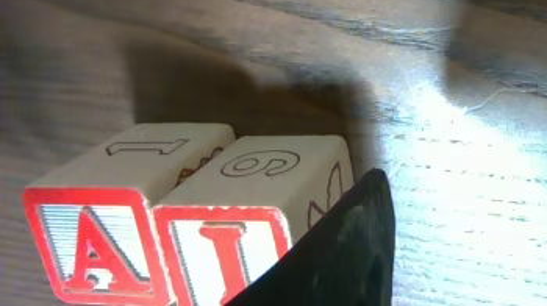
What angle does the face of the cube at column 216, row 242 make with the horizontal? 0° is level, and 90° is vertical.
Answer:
0°
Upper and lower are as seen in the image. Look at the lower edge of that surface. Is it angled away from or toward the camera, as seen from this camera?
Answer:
Away
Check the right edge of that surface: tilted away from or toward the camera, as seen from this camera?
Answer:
Toward
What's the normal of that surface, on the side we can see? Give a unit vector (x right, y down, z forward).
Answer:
[-0.48, 0.45, -0.75]
